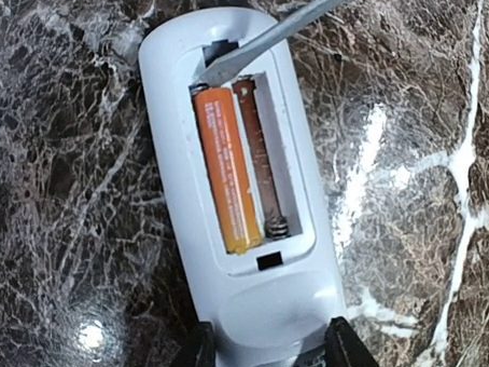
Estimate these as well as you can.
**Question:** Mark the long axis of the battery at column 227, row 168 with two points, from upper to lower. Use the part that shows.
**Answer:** column 211, row 83 and column 244, row 253

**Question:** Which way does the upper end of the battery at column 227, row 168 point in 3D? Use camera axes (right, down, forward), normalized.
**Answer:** [-0.20, -0.98, -0.02]

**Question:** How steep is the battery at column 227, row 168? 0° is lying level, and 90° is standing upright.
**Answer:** 1 degree.

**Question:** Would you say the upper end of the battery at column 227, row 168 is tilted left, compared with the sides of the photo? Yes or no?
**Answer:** Yes.

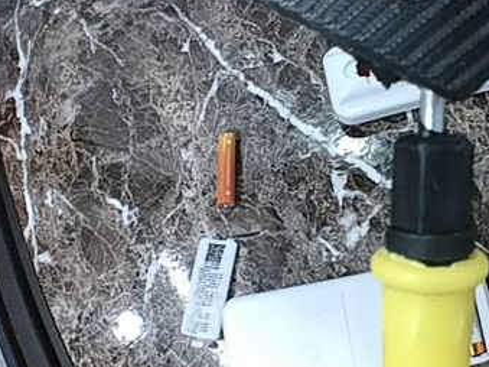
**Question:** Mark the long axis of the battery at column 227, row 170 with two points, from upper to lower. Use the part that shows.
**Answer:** column 228, row 131 and column 226, row 208

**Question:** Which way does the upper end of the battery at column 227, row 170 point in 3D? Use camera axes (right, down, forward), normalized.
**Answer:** [0.02, -0.95, 0.32]

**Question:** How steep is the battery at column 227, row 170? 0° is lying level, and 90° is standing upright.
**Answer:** 1 degree.

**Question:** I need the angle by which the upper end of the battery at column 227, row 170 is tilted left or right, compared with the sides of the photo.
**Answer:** Right by 2 degrees.

